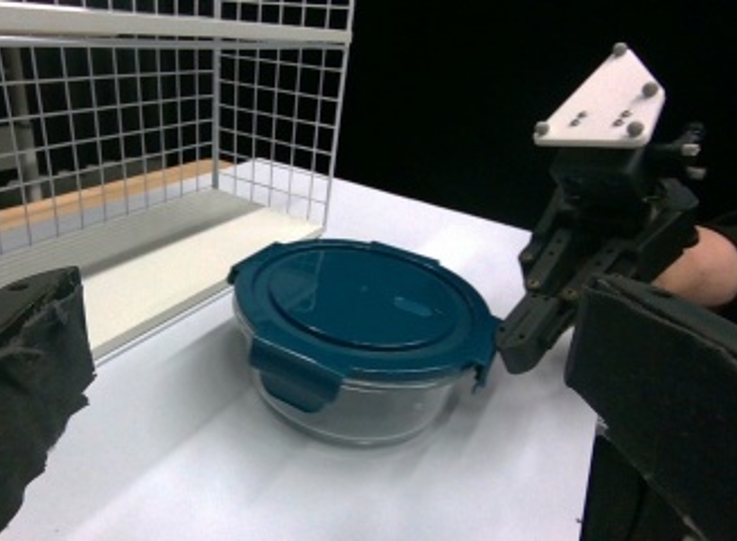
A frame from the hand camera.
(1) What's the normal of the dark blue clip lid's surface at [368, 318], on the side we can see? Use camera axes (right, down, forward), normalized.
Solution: [0.19, -0.87, -0.46]
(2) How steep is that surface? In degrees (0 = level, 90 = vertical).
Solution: 1°.
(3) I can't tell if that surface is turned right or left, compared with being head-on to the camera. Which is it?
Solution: Right.
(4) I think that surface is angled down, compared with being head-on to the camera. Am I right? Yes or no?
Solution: No.
